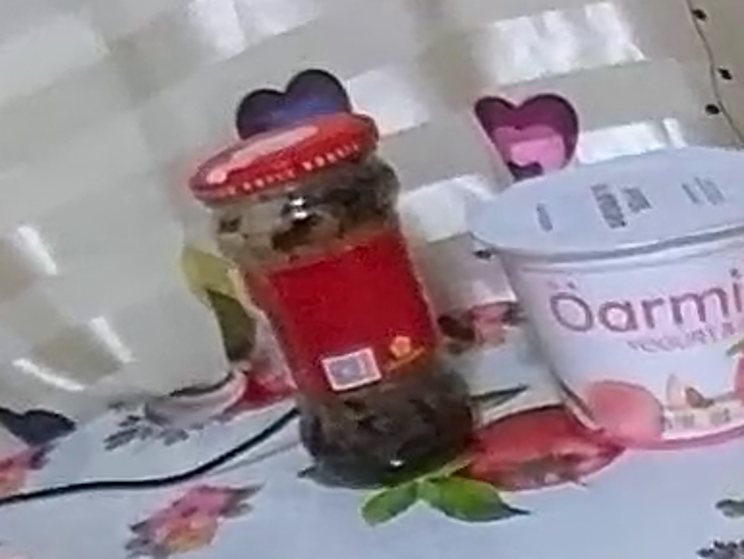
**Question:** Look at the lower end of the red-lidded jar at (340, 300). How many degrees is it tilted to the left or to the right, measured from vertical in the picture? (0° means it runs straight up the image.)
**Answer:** 20 degrees right.

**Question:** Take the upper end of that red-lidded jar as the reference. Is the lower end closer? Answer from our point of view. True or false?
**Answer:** False.

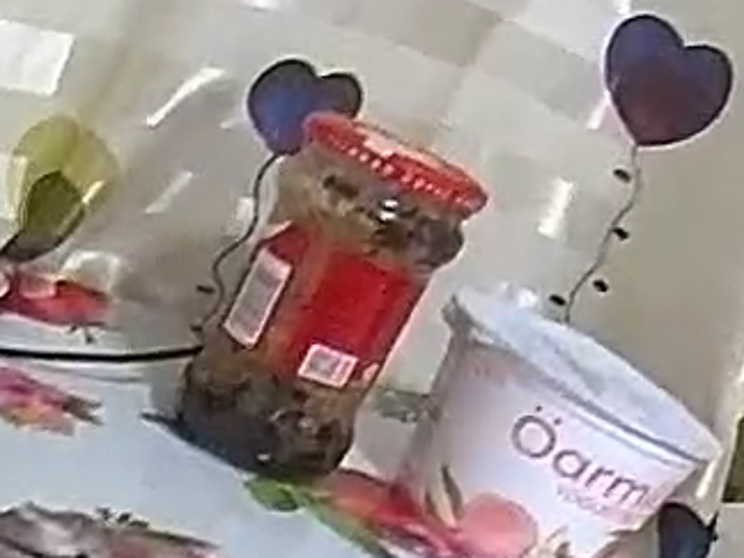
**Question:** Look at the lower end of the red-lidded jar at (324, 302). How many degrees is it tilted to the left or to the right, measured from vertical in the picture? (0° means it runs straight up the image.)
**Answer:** 25 degrees left.

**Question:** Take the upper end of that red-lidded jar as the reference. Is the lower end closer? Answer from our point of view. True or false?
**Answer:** False.

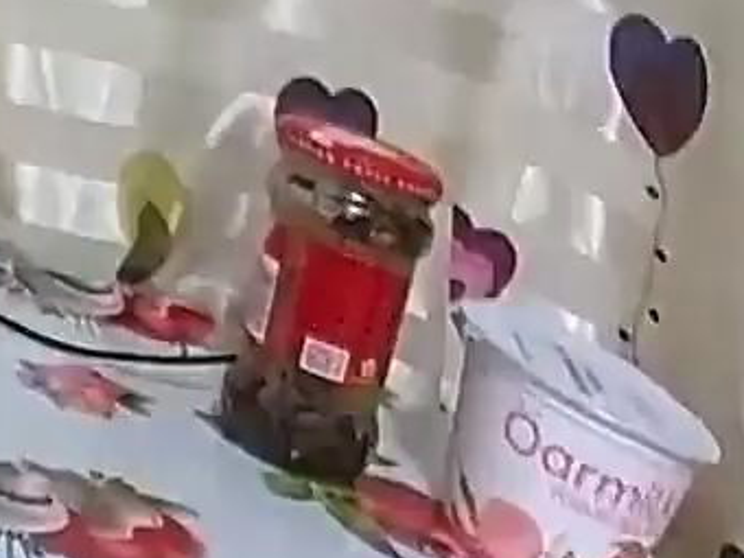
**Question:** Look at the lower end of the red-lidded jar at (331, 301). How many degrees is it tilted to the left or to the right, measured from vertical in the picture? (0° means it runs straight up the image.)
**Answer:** 12 degrees left.

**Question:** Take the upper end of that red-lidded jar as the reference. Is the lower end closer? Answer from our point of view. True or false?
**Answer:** False.

